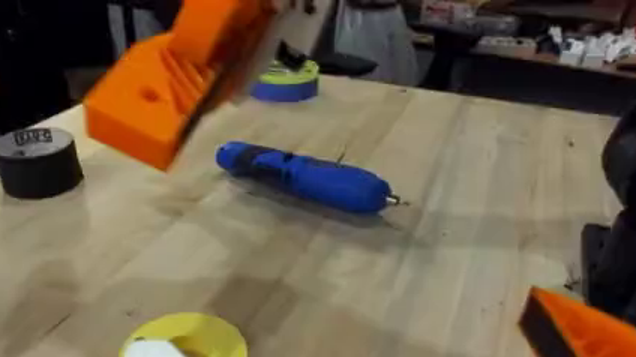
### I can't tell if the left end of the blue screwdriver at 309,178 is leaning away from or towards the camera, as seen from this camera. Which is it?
Away.

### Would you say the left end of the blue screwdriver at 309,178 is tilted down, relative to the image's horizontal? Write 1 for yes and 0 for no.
0

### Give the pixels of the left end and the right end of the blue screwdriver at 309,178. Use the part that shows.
217,151 and 402,204

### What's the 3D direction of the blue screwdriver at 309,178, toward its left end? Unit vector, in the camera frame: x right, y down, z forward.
[-0.87, -0.25, 0.42]

